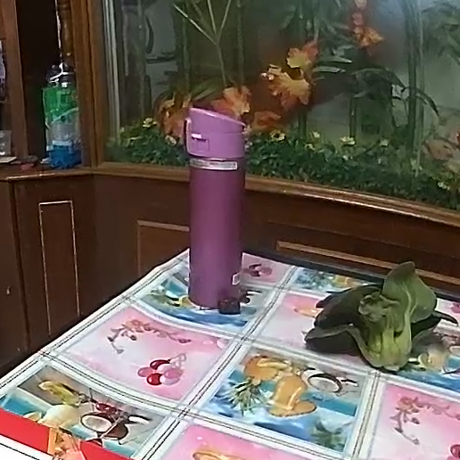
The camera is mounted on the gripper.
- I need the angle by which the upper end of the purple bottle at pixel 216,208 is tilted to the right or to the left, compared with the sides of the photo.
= 2 deg to the right.
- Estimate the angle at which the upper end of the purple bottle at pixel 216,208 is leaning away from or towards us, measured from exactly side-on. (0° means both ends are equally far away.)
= 14 deg towards us.
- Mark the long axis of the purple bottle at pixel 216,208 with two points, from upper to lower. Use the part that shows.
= 217,108 and 211,308
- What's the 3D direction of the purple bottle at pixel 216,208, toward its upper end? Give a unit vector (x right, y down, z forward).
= x=0.06, y=-0.96, z=-0.27
